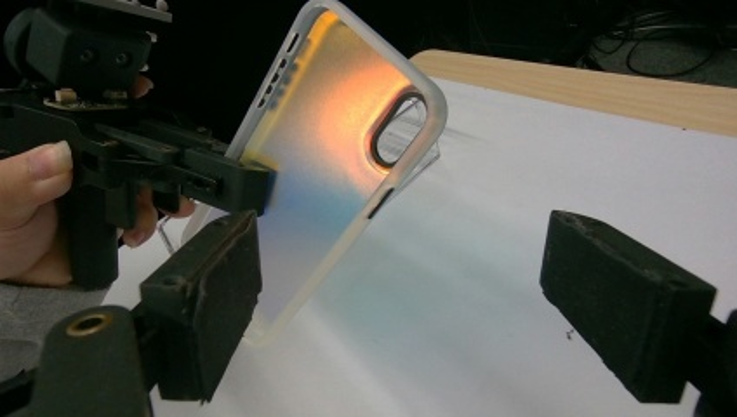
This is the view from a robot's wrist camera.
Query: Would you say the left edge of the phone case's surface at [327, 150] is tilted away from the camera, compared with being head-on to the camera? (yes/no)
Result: yes
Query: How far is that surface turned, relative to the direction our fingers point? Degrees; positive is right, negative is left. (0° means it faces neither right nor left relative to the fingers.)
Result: -31
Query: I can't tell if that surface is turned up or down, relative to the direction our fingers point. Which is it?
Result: up
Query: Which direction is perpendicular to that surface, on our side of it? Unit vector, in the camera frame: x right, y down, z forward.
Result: (-0.49, 0.09, -0.86)
